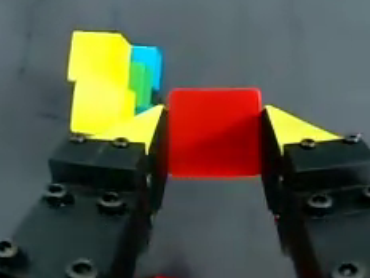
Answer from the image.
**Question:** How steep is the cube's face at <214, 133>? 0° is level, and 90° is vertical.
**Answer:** 4°.

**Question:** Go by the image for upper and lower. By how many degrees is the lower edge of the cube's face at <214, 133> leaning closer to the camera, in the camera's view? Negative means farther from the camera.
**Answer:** -4

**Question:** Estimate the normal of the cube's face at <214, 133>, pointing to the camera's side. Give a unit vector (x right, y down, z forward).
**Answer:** [-0.09, 0.08, -0.99]

